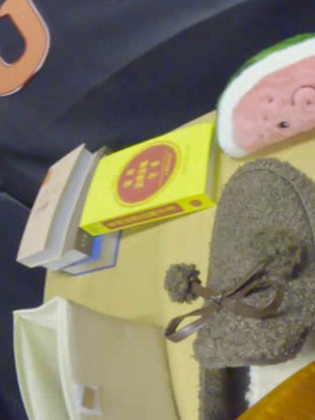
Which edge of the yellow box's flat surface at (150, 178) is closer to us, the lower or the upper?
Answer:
lower
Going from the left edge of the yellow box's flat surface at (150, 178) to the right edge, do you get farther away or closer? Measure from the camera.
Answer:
closer
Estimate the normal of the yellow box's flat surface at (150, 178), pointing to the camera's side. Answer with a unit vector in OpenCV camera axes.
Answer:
(-0.54, -0.48, -0.69)
